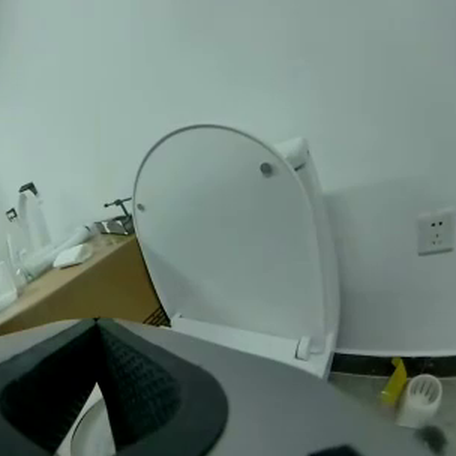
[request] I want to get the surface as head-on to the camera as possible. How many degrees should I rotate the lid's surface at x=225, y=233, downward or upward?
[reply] turn it up by 25 deg
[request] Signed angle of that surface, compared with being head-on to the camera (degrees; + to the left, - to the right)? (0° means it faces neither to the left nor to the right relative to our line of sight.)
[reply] 29
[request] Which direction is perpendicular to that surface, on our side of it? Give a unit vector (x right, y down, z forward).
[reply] x=-0.43, y=0.36, z=-0.83
